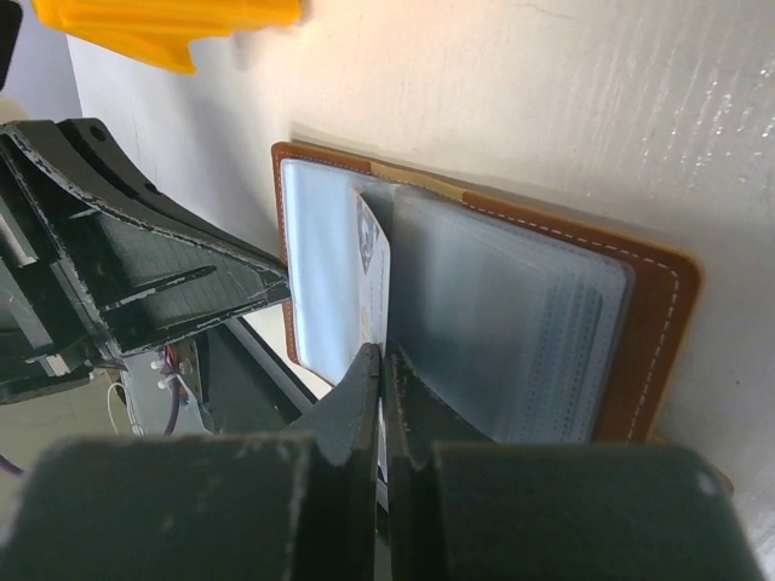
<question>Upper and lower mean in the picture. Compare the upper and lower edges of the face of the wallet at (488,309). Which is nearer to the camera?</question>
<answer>upper</answer>
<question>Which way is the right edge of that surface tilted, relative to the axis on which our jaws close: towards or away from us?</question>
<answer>towards</answer>
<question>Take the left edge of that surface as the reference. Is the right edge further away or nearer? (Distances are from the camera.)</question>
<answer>nearer</answer>
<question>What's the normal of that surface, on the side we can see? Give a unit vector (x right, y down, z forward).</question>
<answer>(-0.74, 0.23, -0.63)</answer>
